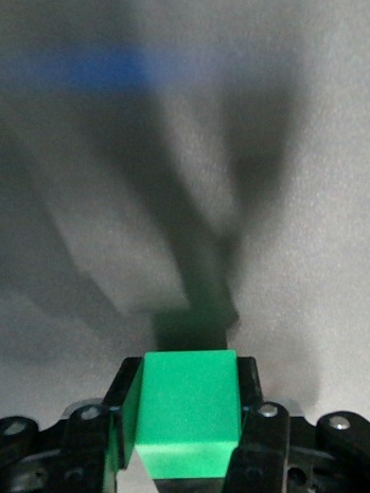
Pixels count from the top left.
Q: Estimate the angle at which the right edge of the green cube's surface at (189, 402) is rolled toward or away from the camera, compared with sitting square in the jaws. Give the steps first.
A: Normal (right, down, forward): x=-0.12, y=-0.73, z=-0.68
Line between the fingertips: x=1.00, y=-0.02, z=-0.08
Result: Toward by 3°
